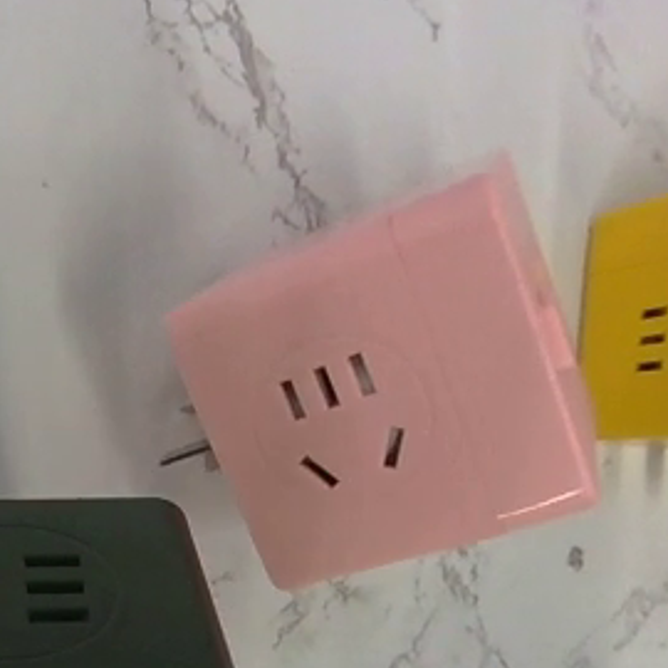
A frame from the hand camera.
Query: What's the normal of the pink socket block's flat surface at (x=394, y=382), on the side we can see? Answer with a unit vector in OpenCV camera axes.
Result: (-0.18, 0.20, -0.96)
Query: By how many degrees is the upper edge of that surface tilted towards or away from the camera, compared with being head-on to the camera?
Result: 14 degrees towards the camera.
